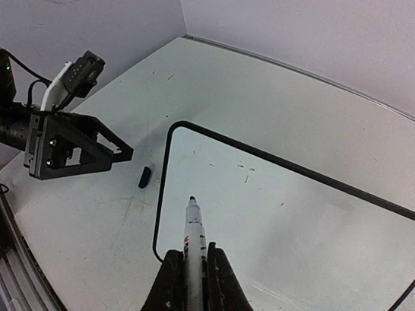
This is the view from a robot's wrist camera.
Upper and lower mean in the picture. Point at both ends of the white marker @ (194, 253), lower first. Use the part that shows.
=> (195, 310) and (194, 196)
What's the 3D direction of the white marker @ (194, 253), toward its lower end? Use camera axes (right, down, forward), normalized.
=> [0.05, 0.30, -0.95]
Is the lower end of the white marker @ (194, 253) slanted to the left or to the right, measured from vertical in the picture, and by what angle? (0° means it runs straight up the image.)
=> 0°
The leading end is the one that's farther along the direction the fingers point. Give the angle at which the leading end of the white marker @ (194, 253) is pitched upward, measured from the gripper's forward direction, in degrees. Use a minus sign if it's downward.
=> -15
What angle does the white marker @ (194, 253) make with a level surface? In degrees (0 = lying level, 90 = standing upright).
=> 33°
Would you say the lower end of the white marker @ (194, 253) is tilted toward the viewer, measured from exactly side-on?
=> Yes
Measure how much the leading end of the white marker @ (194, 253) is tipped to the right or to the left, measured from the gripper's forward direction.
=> 0°
